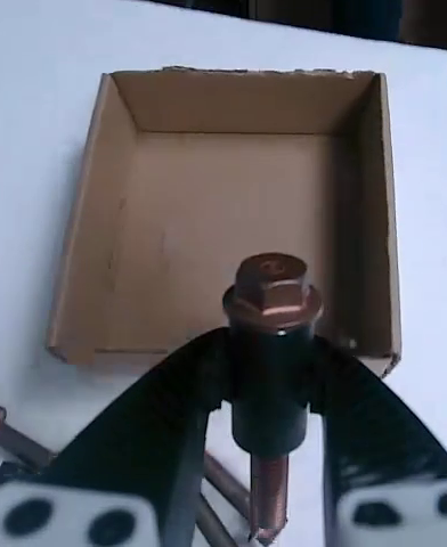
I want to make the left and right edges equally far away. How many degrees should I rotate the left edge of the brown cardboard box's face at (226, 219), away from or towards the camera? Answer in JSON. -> {"turn": "towards", "degrees": 9}
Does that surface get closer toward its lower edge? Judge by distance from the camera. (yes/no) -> Yes
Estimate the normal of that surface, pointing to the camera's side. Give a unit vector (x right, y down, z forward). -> [-0.15, -0.40, -0.90]
